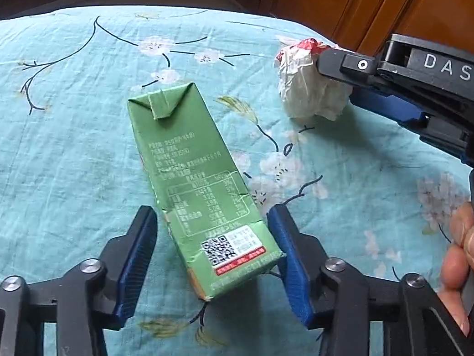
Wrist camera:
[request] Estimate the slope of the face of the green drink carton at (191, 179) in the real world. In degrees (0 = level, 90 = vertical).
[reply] 12 degrees
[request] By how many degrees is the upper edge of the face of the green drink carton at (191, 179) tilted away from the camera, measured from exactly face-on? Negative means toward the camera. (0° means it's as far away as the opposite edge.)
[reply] 16
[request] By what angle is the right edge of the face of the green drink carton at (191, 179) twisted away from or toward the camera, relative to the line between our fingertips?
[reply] 3 degrees away
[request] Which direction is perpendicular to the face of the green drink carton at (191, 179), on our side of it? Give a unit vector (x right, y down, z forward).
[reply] x=0.15, y=-0.28, z=-0.95
